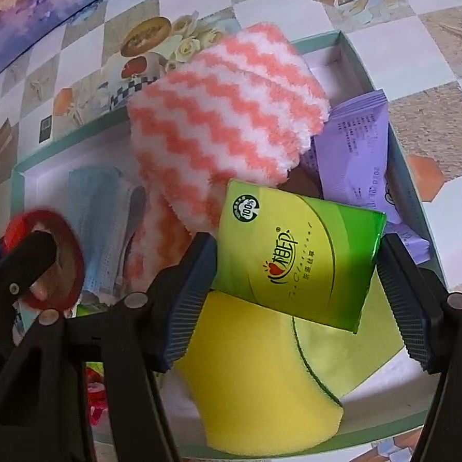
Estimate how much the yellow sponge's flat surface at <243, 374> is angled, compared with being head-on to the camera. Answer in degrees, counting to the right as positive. -12
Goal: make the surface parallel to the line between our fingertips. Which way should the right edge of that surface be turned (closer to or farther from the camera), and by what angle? turn it 3° farther from the camera
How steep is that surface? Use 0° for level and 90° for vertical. 6°
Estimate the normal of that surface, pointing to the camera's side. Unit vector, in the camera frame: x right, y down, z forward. x=-0.23, y=-0.03, z=-0.97
